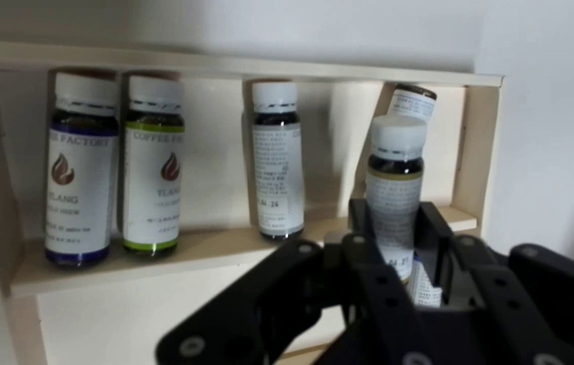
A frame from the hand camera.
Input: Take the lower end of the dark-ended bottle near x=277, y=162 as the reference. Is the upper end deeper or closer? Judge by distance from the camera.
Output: closer
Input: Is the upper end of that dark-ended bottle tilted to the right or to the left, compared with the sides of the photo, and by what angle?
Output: 3 degrees left
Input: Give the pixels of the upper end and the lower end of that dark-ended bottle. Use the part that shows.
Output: x=273, y=82 and x=281, y=240
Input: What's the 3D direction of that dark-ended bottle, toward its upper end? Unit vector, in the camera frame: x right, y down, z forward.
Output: [-0.04, -0.97, -0.24]
